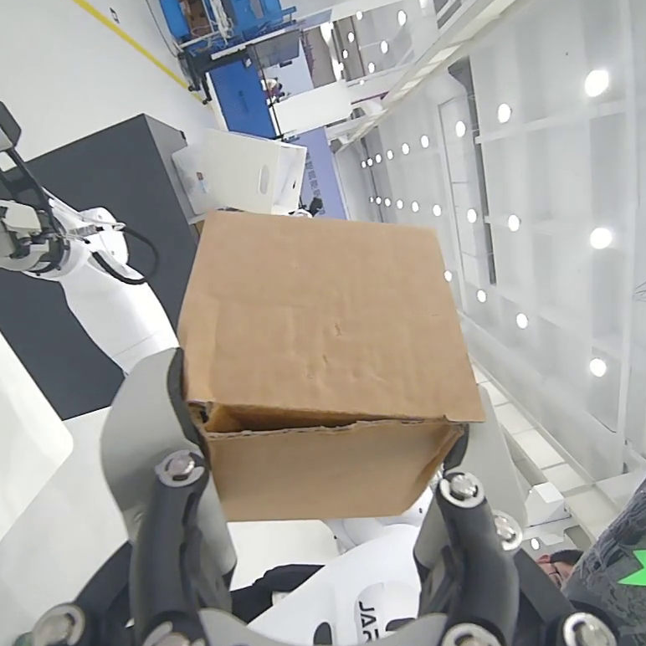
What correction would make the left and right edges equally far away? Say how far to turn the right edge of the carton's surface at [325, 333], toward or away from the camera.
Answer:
turn it toward the camera by 7°
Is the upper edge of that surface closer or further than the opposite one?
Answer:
further
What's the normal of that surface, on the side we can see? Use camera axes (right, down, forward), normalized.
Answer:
(0.10, -0.61, -0.79)
